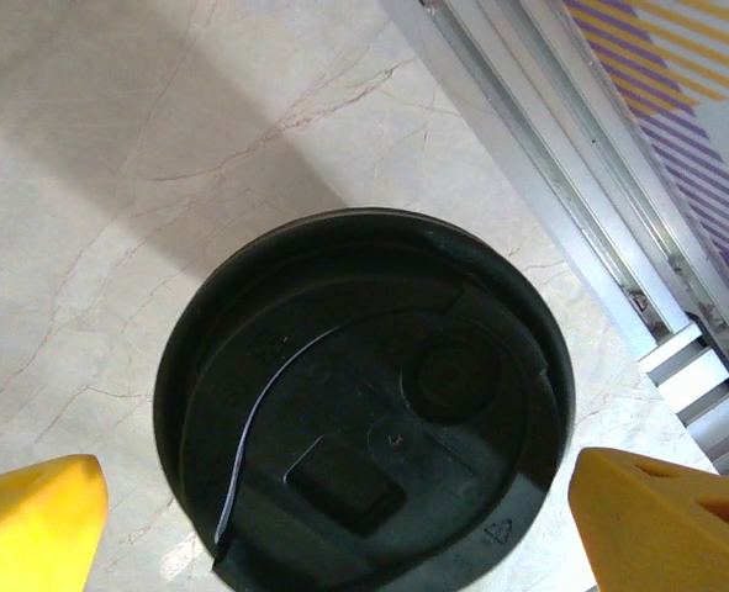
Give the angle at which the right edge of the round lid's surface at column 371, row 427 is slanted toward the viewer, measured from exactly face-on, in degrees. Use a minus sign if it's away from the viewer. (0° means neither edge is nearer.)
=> -7
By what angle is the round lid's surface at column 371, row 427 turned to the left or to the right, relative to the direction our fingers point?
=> right by 2 degrees
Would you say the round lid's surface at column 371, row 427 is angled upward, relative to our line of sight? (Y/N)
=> N
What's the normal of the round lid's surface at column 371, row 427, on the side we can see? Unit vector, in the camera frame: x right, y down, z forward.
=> x=0.09, y=0.26, z=-0.96
